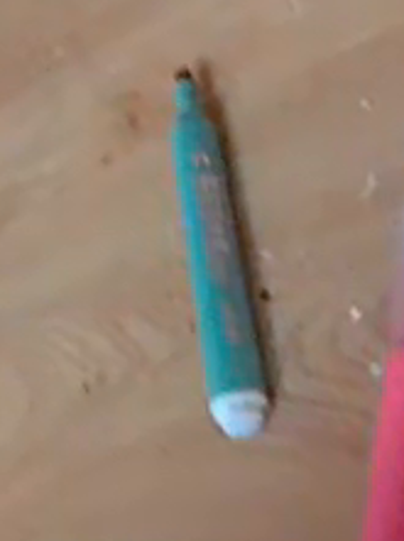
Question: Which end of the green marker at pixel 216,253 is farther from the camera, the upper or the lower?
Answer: Upper.

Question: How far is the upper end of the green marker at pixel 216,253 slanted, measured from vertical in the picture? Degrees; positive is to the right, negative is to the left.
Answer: -9

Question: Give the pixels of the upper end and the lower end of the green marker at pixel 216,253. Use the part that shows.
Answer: 186,72 and 246,438

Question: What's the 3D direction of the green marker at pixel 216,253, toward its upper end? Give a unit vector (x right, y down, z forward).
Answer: x=-0.14, y=-0.80, z=0.59

